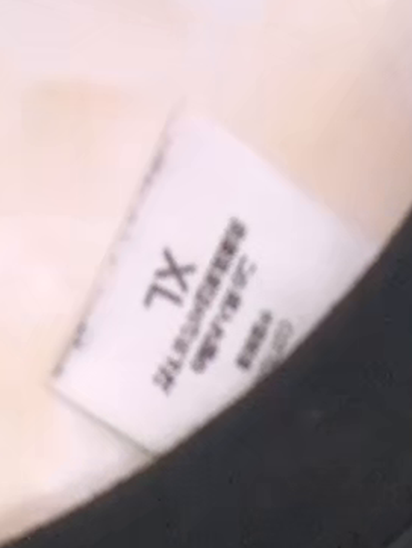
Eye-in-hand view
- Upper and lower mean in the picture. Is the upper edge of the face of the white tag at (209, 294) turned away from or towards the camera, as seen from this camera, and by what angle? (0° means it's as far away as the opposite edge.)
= 17 degrees away from the camera
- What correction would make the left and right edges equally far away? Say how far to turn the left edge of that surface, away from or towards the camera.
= Turn it 2 degrees away from the camera
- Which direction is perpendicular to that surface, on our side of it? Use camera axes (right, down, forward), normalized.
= (0.04, -0.30, -0.95)
